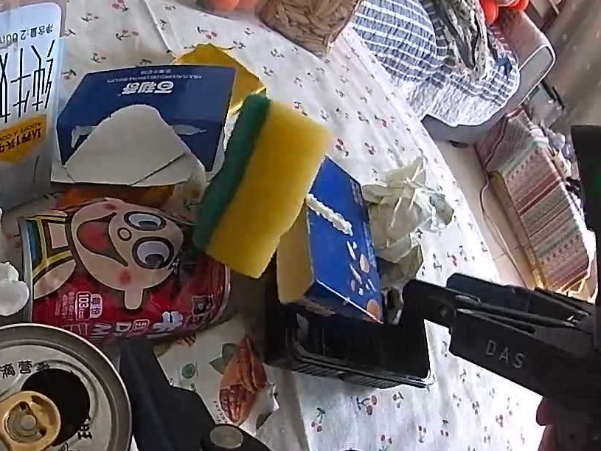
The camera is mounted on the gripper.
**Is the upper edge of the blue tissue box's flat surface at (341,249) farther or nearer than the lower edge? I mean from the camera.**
Farther

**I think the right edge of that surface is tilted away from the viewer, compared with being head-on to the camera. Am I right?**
Yes

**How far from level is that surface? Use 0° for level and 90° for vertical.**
7°

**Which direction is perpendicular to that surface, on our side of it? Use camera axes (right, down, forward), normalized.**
[0.68, -0.48, -0.55]

